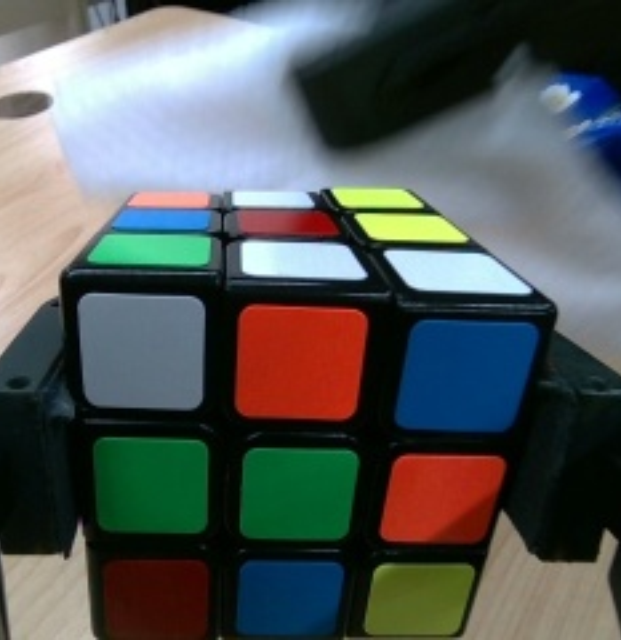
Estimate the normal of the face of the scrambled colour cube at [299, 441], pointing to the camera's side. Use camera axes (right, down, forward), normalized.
(0.10, 0.28, -0.95)

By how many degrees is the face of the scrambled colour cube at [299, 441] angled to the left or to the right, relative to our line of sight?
Right by 5 degrees.

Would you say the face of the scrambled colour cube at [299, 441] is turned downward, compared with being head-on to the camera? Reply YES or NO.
YES

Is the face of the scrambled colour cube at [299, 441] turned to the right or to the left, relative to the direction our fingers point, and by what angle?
Left by 3 degrees.

